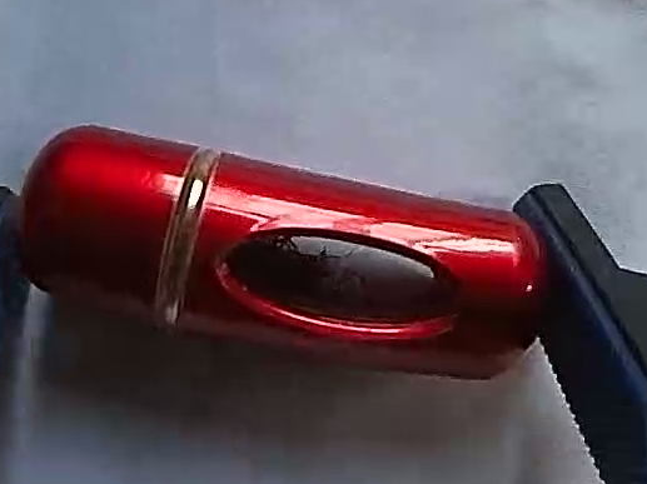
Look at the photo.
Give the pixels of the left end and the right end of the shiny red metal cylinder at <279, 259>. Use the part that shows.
<23, 186> and <539, 312>

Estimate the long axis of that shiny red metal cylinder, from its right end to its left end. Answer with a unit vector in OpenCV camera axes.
x=-0.97, y=-0.24, z=-0.08

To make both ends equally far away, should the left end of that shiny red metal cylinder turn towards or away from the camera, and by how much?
turn it away from the camera by 2 degrees

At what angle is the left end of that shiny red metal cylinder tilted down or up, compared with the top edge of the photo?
up by 14 degrees

